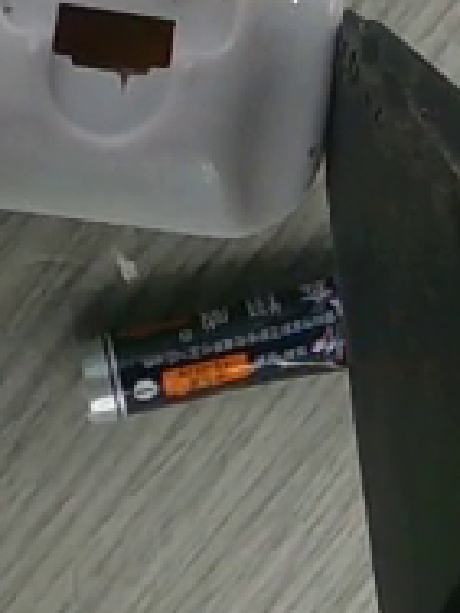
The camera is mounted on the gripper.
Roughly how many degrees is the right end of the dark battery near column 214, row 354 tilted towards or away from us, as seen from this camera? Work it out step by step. Ends: right column 344, row 322; left column 83, row 385
Axis, left to right (right, down, forward): x=0.96, y=-0.23, z=0.15
Result: 7° away from us
